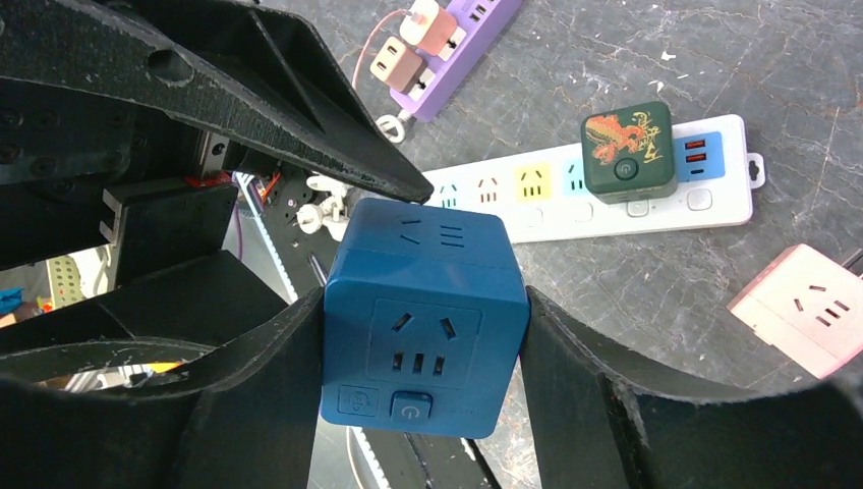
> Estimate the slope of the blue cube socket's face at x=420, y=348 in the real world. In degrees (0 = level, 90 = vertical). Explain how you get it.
Normal (right, down, forward): [0.03, 0.44, -0.90]
Up: [-0.51, -0.06, -0.86]
Result: 44°
